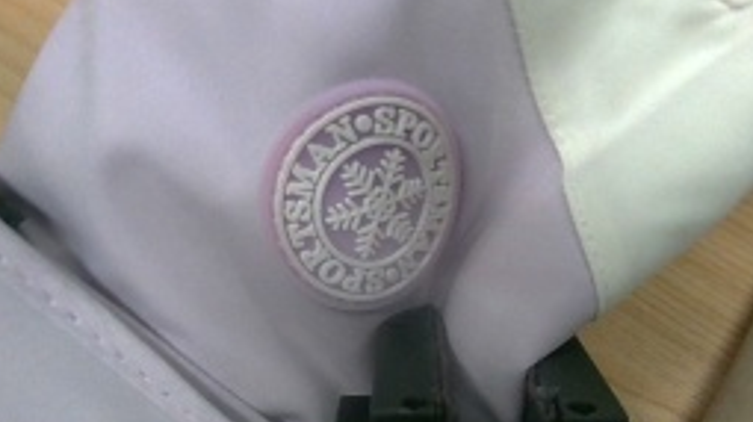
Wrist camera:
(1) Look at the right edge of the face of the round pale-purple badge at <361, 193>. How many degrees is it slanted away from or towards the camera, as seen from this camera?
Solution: away by 5°
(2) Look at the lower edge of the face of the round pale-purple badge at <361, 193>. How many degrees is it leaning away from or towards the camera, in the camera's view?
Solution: away by 4°
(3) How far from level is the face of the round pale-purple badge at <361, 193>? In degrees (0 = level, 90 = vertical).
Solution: 40°
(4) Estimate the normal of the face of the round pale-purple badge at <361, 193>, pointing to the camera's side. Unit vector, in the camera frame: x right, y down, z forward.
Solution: (0.11, 0.09, -0.99)
